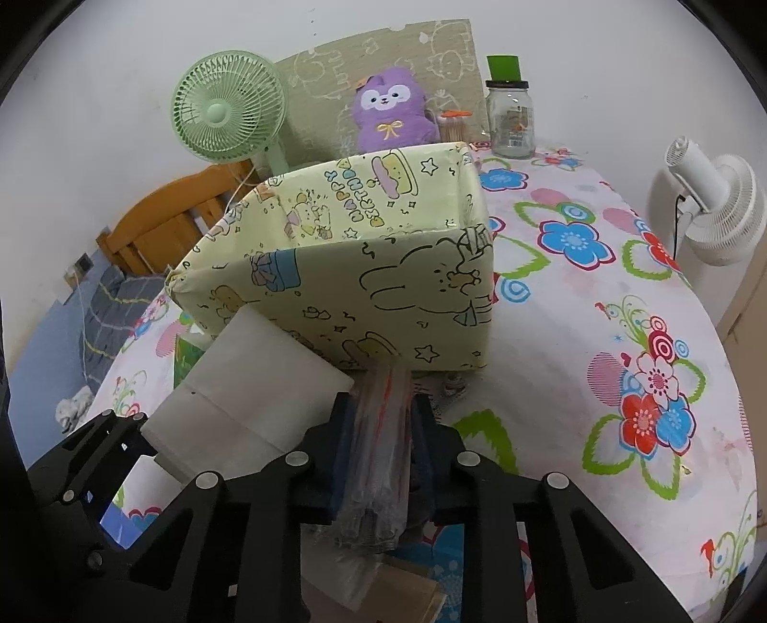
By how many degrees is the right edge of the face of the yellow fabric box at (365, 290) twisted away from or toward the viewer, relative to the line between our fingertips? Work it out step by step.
Normal (right, down, forward): x=-0.15, y=0.73, z=-0.67
Line between the fingertips: x=1.00, y=0.00, z=0.01
Result: 9 degrees toward the viewer
